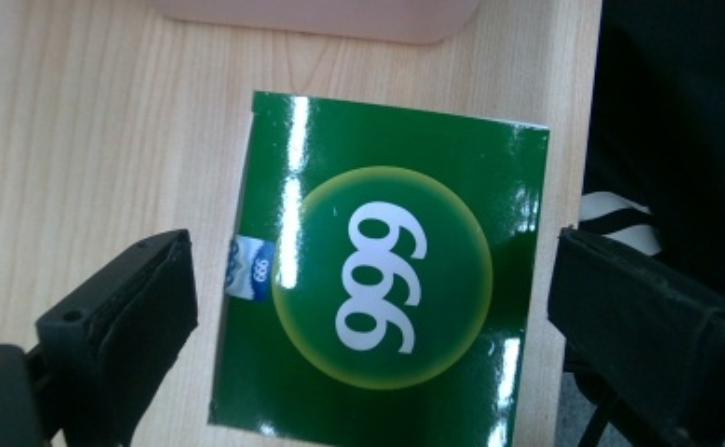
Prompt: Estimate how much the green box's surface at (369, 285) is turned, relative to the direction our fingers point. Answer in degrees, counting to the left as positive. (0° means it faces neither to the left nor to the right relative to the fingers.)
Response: 3

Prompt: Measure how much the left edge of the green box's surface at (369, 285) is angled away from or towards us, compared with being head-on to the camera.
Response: towards by 3 degrees

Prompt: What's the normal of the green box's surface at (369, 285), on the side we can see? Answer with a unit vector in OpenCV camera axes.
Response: x=0.03, y=-0.05, z=-1.00

